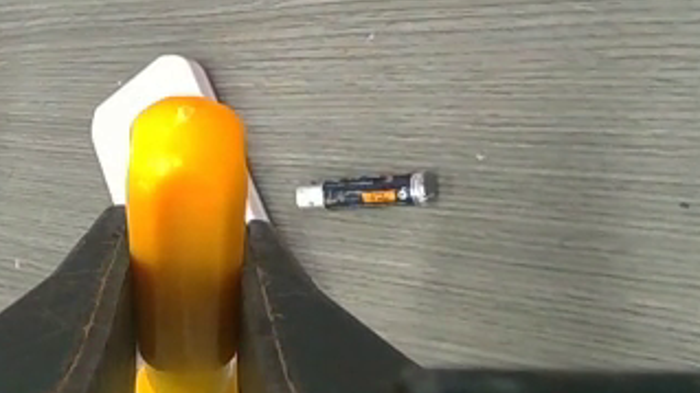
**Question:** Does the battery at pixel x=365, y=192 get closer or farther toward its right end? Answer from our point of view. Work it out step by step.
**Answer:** Ends: right x=436, y=187; left x=296, y=197
Axis, left to right (right, down, forward): (0.88, -0.07, -0.46)
Result: Closer.

